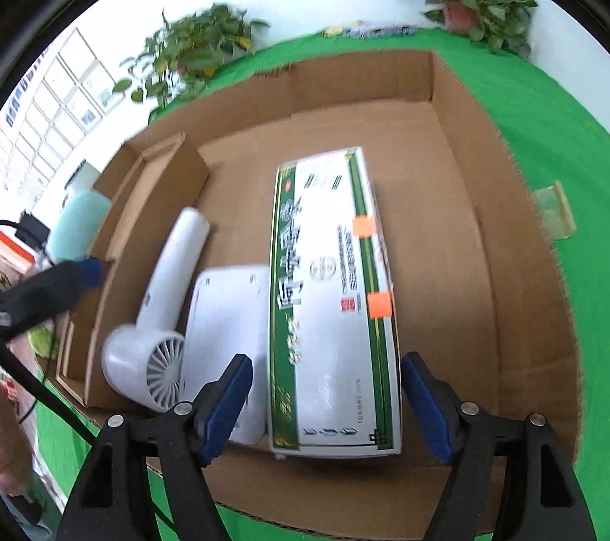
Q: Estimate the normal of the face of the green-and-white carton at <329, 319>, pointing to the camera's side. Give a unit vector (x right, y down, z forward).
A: [-0.36, -0.38, -0.85]
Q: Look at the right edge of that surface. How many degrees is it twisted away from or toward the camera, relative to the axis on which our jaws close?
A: Toward the camera by 17 deg.
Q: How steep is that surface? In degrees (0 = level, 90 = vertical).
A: 4 deg.
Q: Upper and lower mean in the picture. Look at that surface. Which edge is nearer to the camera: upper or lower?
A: The lower edge.
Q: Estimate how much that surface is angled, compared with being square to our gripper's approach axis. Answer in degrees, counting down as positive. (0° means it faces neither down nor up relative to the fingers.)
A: -34
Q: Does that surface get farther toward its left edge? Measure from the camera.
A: Yes.
